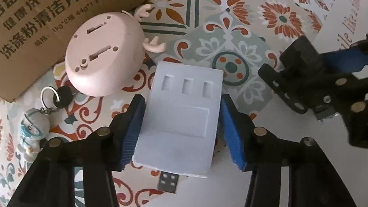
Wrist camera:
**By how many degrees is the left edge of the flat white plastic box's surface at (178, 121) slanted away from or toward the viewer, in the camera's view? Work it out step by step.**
Normal (right, down, forward): [0.00, -0.22, -0.98]
Result: 2° away from the viewer

